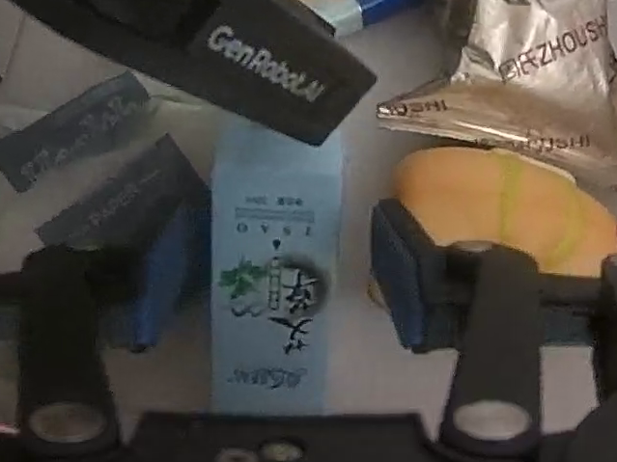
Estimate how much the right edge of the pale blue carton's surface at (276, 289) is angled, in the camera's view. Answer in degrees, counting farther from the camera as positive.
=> -5
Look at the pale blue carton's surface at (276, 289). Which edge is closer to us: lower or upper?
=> the upper edge
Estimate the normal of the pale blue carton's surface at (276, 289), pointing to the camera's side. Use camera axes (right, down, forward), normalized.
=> [-0.04, 0.29, -0.96]
